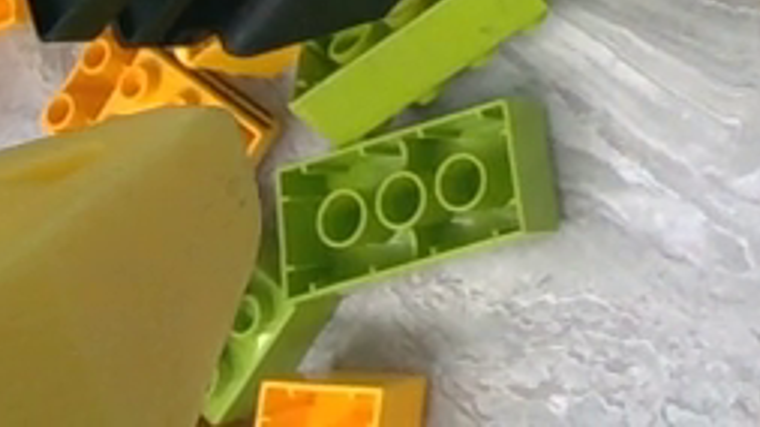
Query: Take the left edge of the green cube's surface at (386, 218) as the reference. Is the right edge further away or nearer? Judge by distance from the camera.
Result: nearer
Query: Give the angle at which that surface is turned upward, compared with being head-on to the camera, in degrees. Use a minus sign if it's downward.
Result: 3
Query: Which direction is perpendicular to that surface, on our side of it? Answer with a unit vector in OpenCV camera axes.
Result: x=-0.48, y=-0.04, z=-0.87
